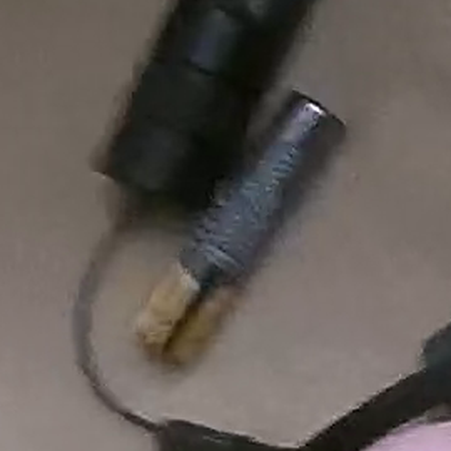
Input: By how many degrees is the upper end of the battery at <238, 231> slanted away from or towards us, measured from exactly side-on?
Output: Towards us by 5 deg
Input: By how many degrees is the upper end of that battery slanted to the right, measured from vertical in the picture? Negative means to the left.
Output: 35
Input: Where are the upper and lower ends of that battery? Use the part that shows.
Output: <327, 108> and <152, 356>
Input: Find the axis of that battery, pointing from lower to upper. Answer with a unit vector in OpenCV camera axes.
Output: x=0.58, y=-0.81, z=-0.08
